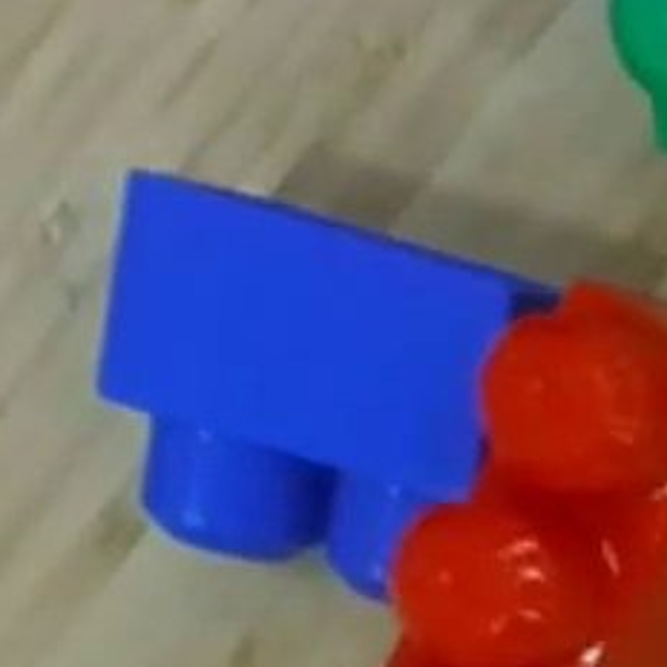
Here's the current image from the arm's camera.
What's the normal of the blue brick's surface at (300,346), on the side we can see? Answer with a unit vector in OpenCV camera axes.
x=-0.56, y=-0.08, z=-0.82
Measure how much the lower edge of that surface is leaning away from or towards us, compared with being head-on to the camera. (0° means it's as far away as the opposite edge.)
5 degrees towards us
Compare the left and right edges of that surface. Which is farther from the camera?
the left edge
